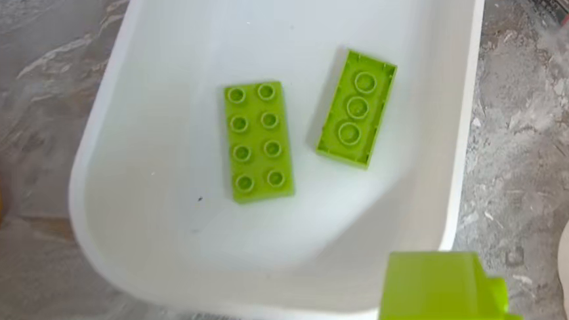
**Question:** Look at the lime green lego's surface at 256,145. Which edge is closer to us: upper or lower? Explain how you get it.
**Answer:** Normal (right, down, forward): (-0.14, -0.22, -0.96)
Result: lower

